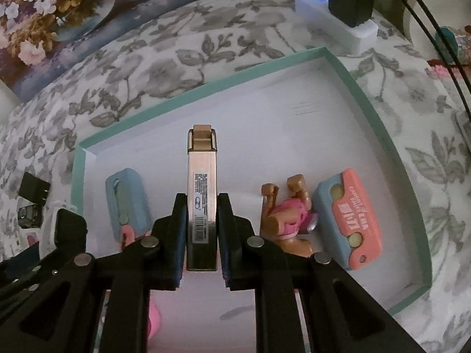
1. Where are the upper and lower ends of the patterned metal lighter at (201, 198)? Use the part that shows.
(201, 124) and (201, 271)
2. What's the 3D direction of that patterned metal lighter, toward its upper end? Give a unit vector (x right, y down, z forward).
x=-0.05, y=-0.96, z=0.26
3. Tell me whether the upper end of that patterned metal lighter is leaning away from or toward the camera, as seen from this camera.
away
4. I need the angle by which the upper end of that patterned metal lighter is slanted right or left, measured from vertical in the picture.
0°
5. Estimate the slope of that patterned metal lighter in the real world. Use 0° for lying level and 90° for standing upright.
3°
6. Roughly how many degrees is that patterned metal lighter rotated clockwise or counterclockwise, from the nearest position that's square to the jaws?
0°
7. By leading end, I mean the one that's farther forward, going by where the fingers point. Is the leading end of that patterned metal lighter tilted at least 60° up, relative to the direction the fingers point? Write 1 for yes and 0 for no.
0
